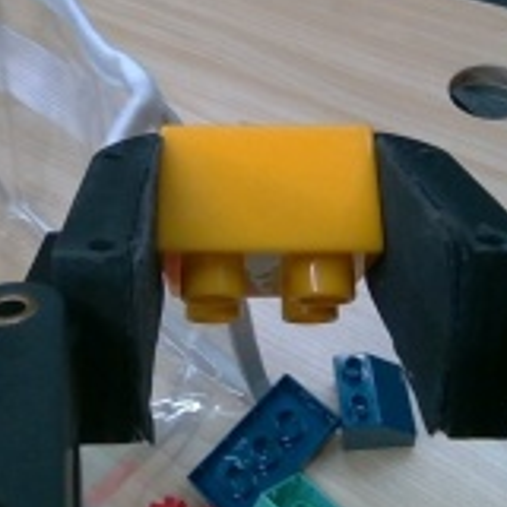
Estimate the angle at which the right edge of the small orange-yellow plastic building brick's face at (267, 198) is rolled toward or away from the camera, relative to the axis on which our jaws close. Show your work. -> Normal (right, down, forward): x=0.05, y=-0.23, z=-0.97
Line between the fingertips: x=1.00, y=0.00, z=0.07
Result: 1 degree toward
